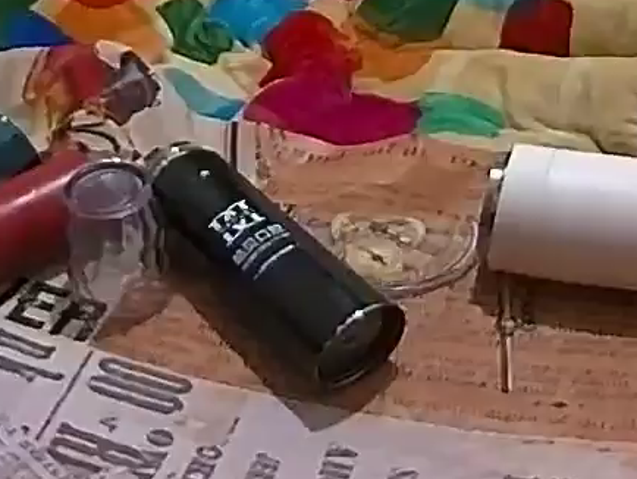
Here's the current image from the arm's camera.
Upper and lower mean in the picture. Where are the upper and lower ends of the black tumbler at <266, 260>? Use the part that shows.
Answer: <161, 147> and <374, 369>
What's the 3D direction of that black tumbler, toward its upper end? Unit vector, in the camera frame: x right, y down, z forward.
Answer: (-0.60, -0.59, 0.54)
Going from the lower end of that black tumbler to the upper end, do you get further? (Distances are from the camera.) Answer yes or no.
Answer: yes
